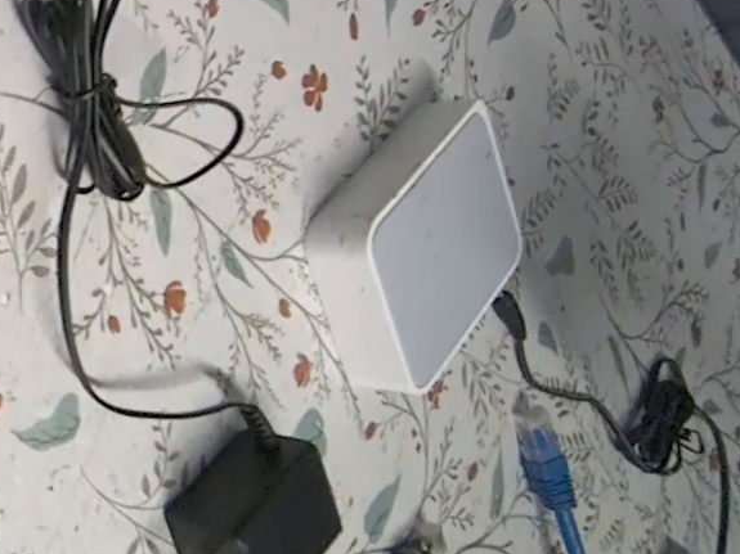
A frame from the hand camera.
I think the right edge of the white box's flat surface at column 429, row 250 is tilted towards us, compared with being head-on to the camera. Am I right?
No.

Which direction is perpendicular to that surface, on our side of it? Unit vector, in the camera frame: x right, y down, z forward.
(0.90, 0.03, -0.44)

